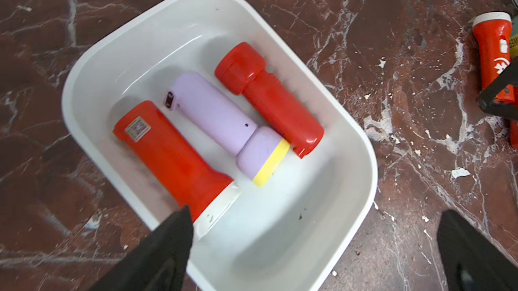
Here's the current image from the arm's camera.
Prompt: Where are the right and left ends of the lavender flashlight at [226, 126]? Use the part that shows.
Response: [275, 169] and [174, 81]

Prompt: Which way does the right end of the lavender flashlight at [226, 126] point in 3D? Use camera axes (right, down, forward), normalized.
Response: [0.77, 0.63, -0.10]

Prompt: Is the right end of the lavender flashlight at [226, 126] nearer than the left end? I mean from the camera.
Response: Yep.

